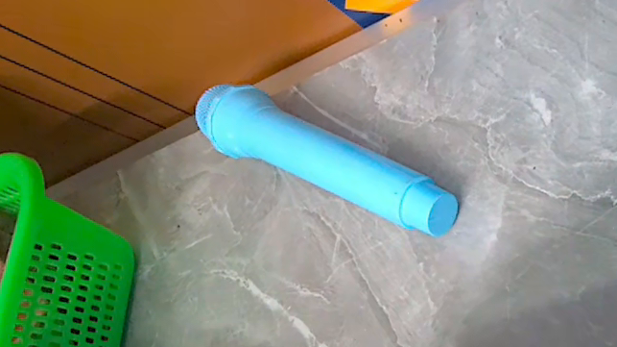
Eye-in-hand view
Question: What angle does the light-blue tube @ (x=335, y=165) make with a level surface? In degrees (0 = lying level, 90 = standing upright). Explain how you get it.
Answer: Ends: right (x=454, y=221); left (x=199, y=101)
Axis, left to right (right, down, forward): (0.59, 0.29, -0.76)
Up: (-0.73, -0.33, -0.60)
Result: 4°.

